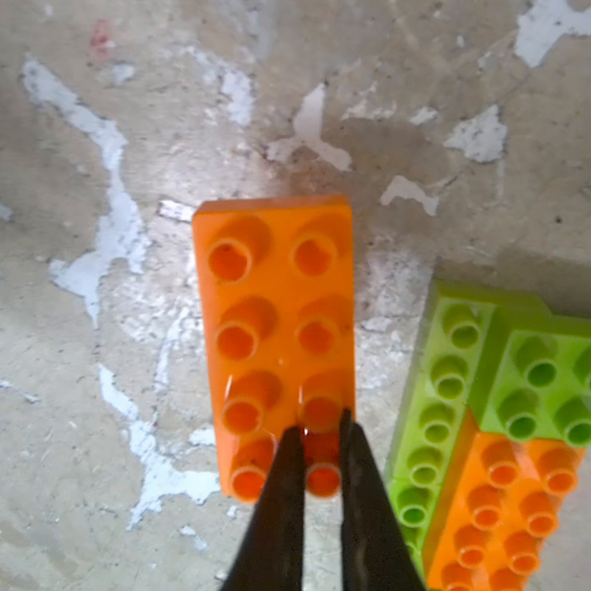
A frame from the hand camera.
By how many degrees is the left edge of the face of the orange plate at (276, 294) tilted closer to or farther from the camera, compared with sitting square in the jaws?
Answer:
Farther by 2°
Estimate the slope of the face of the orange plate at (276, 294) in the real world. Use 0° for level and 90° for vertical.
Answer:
9°
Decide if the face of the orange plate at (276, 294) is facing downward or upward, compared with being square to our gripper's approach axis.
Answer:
Up
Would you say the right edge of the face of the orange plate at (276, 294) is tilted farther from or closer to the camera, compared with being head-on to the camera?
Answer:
Closer
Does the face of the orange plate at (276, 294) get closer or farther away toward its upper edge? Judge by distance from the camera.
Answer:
Closer
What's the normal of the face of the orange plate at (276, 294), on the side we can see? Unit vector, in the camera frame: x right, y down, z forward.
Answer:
[-0.09, 0.40, -0.91]
